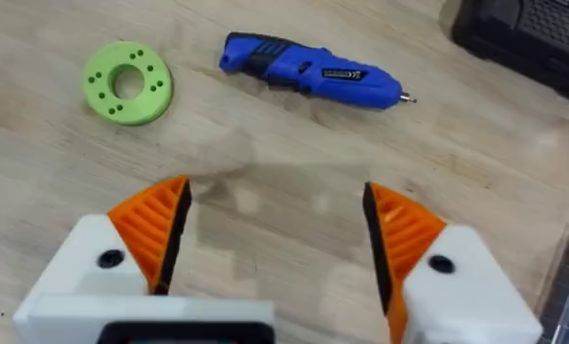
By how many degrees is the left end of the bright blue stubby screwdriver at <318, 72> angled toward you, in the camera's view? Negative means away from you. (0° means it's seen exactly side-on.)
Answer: 8
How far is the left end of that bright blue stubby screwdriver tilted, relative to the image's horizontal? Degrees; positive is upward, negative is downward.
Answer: 16
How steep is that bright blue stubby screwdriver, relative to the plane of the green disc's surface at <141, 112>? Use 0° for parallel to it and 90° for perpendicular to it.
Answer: 3°
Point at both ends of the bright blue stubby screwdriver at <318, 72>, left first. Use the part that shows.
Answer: <223, 45> and <416, 101>
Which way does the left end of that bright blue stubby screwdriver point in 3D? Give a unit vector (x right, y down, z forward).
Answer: (-0.96, -0.26, -0.12)
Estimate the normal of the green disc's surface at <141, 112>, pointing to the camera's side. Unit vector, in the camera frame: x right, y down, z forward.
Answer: (0.18, -0.02, -0.98)
